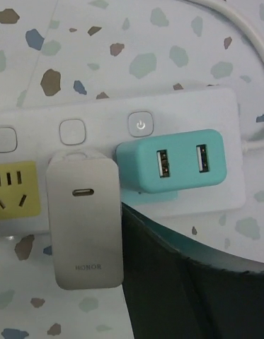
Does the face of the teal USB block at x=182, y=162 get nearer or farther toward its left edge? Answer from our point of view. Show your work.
Normal (right, down, forward): [0.20, 0.06, -0.98]
Result: Nearer.

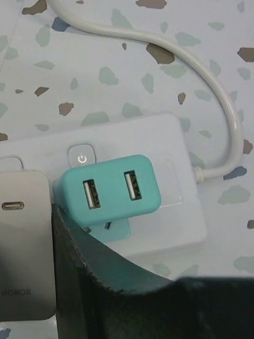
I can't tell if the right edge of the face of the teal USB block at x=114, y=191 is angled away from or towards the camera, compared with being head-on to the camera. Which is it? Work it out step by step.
Normal (right, down, forward): [0.29, -0.15, -0.94]
Result: Away.

